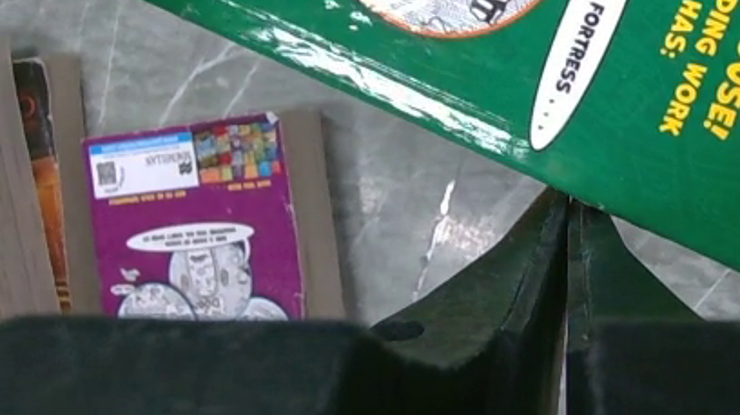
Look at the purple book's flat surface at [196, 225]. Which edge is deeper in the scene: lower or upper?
lower
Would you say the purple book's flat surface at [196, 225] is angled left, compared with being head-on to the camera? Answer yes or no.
yes
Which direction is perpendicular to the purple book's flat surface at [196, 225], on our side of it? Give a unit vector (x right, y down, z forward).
(-0.52, 0.15, -0.84)
